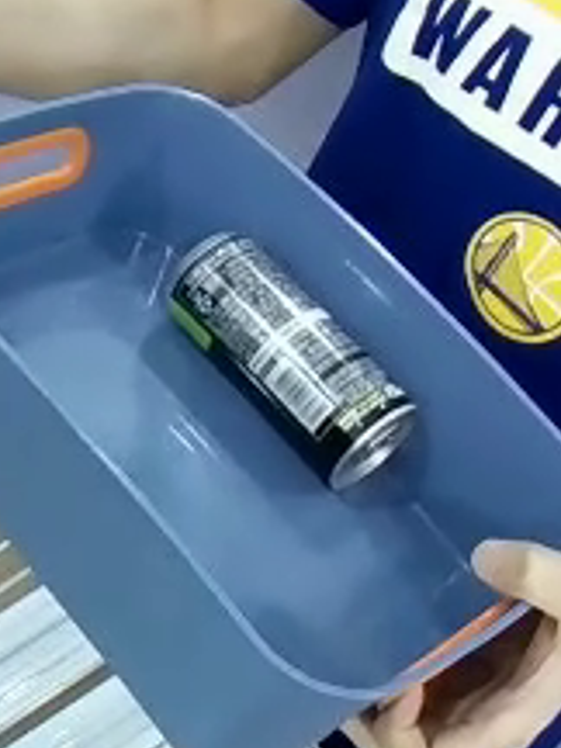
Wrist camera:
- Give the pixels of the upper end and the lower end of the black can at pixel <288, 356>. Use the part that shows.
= <188, 255> and <385, 461>
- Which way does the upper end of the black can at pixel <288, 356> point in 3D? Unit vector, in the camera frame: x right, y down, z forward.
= [-0.65, -0.69, 0.31]
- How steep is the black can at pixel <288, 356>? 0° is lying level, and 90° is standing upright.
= 3°
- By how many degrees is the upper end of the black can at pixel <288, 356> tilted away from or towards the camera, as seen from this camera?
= away from the camera by 19°
